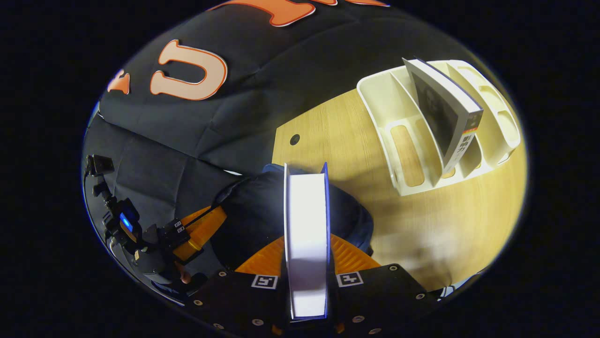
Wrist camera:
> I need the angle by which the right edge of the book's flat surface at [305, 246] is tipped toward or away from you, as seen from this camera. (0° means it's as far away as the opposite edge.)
1° toward me
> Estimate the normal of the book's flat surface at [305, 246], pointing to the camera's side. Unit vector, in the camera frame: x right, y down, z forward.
x=-0.06, y=-0.39, z=-0.92
